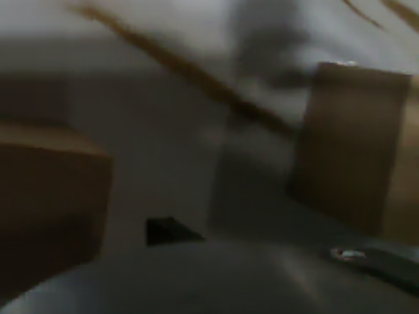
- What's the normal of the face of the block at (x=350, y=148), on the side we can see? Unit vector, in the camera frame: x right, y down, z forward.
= [-0.89, -0.14, -0.43]
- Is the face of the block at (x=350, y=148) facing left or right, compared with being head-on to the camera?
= Left.
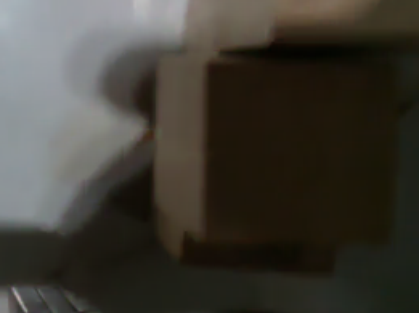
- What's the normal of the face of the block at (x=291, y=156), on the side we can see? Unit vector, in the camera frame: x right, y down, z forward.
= [0.28, 0.15, -0.95]
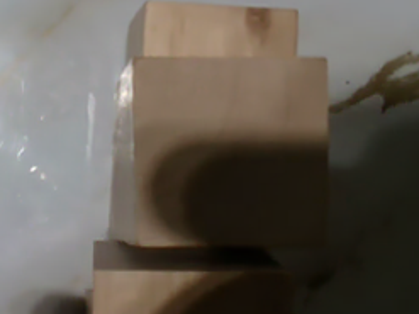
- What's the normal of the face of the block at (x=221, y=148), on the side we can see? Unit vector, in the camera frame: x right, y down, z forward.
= [0.27, 0.02, -0.96]
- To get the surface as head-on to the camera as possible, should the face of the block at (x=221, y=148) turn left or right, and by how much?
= Turn it 16° left.
